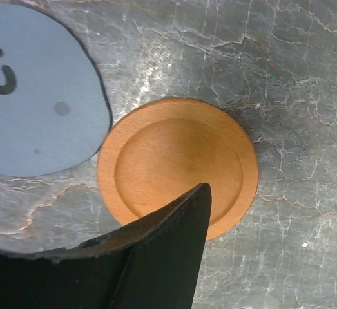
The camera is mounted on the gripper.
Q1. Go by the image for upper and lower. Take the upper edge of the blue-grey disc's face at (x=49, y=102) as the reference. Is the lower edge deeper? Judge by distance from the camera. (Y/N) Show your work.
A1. Normal (right, down, forward): [-0.13, 0.28, -0.95]
Result: Y

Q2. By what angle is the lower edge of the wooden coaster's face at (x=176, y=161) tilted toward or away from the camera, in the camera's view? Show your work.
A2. Normal (right, down, forward): [-0.13, 0.27, -0.95]
Result: away by 17 degrees

